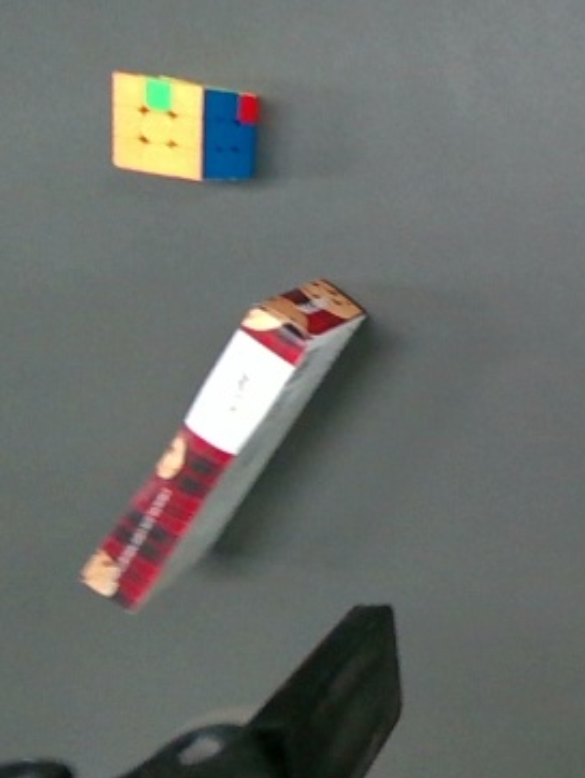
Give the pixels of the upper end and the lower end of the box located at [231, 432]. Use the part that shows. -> [326, 281] and [122, 606]
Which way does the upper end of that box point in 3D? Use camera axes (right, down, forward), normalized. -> x=0.43, y=-0.76, z=-0.48
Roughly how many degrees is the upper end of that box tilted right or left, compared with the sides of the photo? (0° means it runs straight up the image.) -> Right by 32°.
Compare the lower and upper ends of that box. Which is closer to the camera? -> The upper end.
